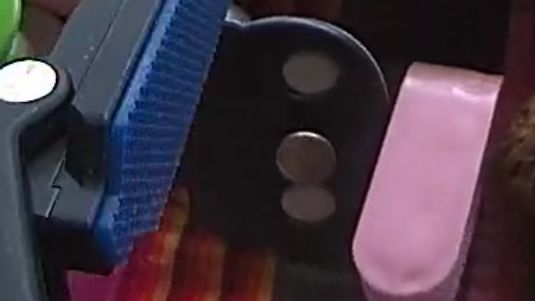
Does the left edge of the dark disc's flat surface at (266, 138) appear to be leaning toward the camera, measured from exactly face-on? no
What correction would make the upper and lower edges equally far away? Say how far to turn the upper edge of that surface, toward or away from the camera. turn it 20° away from the camera
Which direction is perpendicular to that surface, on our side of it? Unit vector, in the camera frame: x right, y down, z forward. (-0.24, 0.34, -0.91)
